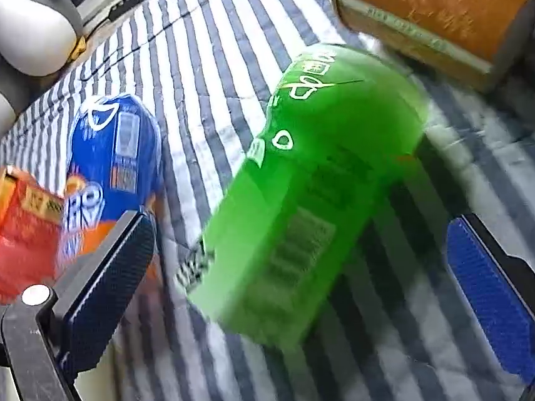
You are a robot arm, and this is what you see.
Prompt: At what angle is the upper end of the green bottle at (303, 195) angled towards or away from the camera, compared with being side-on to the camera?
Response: towards by 1°

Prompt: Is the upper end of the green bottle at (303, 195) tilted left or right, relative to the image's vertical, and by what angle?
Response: right by 29°

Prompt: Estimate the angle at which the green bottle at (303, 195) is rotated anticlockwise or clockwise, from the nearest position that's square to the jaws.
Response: clockwise by 31°

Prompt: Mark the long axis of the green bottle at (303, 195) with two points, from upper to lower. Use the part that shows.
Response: (377, 57) and (226, 329)

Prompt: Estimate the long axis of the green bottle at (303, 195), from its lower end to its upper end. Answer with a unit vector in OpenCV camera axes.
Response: [0.49, -0.87, -0.07]

